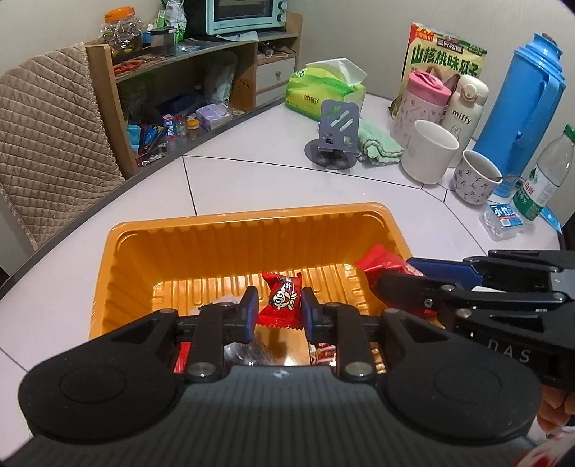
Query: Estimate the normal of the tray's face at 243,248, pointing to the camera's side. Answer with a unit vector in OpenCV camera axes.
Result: (0.20, 0.61, -0.77)
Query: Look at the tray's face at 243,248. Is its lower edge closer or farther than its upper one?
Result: Farther.
